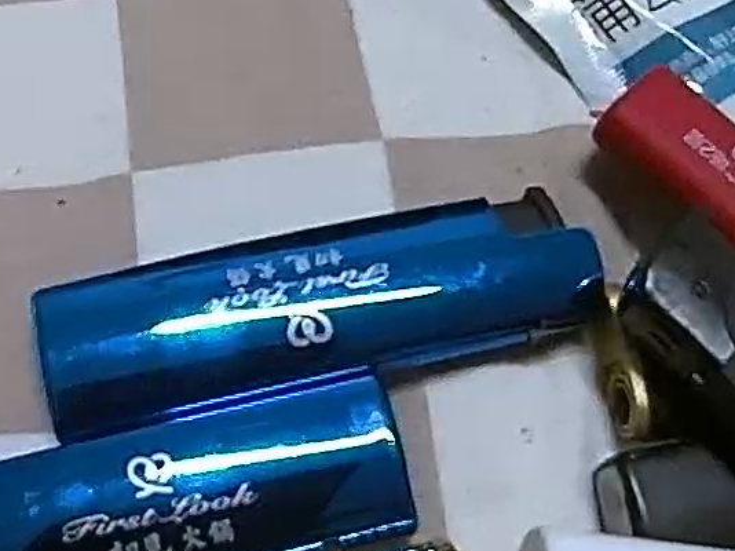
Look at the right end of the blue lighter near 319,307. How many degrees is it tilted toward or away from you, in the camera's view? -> 11° away
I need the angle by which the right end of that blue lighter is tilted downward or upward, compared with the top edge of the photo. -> 12° up
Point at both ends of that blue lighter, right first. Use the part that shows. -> 599,255 and 40,369
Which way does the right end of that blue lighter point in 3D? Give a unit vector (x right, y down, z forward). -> (0.95, -0.19, 0.23)
